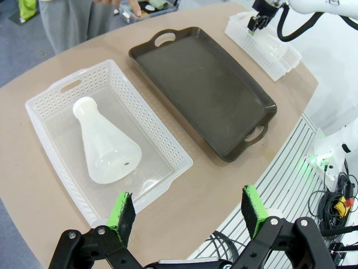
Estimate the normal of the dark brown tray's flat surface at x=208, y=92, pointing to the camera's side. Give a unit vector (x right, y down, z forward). [0.27, -0.38, -0.88]
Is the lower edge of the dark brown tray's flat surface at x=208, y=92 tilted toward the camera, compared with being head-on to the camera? Yes.
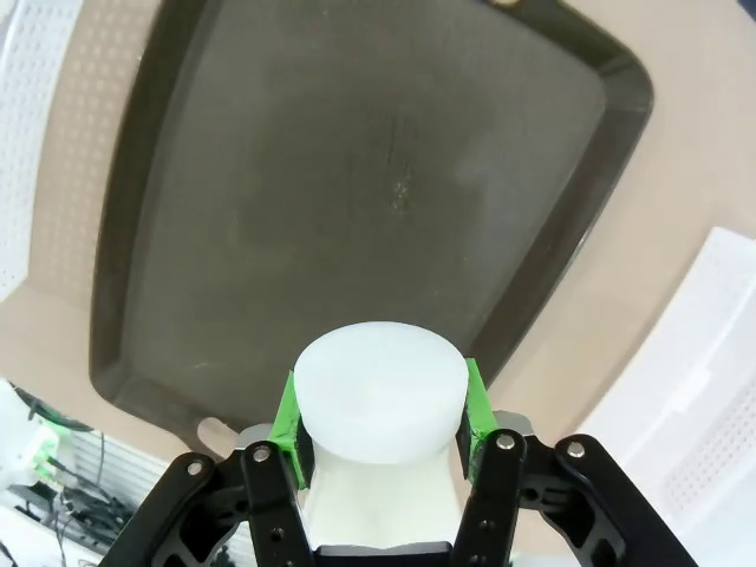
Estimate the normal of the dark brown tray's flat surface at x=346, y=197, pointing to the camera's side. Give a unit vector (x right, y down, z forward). [0.01, 0.42, -0.91]
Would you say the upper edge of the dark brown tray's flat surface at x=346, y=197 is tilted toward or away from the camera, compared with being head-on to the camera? Toward.
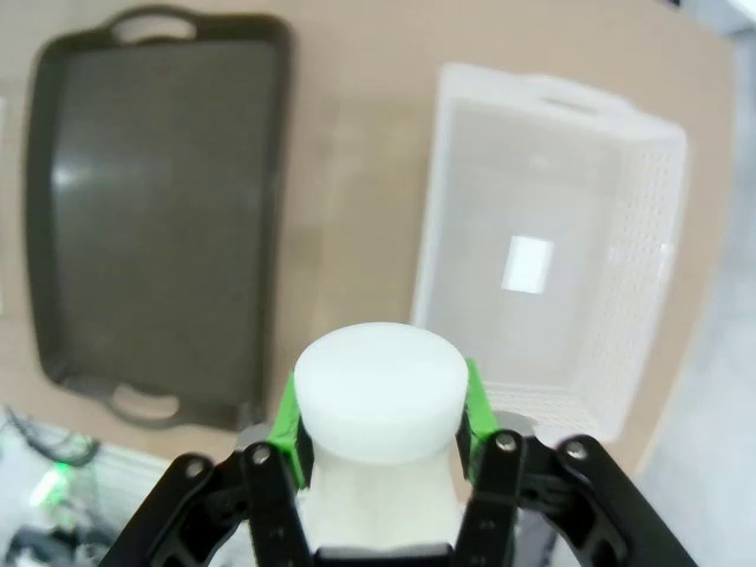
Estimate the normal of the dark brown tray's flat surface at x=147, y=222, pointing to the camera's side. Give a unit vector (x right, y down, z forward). [0.02, 0.27, -0.96]
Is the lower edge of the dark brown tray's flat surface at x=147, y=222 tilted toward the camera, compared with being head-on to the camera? No.
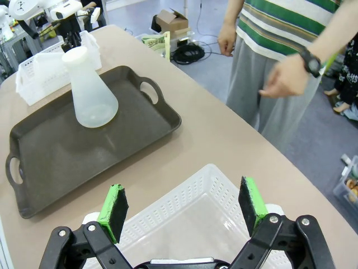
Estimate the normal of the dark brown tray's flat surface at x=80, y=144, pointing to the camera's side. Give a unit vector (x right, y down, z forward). [-0.03, -0.60, -0.80]
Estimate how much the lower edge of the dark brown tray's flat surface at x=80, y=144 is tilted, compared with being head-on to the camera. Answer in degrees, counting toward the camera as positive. 38
